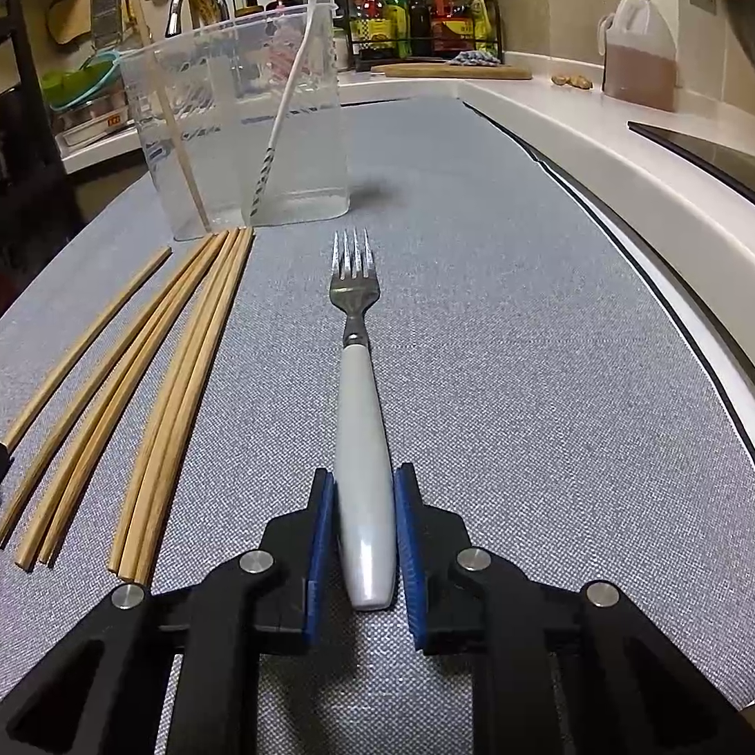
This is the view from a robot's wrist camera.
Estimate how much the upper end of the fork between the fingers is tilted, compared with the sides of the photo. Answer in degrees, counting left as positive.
3
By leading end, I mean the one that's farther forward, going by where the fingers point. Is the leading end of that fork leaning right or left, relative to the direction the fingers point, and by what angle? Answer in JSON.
{"direction": "left", "degrees": 3}
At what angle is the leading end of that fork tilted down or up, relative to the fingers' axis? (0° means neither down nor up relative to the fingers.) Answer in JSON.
{"direction": "up", "degrees": 28}
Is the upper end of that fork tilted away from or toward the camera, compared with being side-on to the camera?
Away.
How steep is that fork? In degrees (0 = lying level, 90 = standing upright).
2 deg.
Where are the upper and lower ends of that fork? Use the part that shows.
(351, 231) and (370, 609)
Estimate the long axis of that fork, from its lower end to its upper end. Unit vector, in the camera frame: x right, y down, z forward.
(-0.07, -0.68, 0.73)
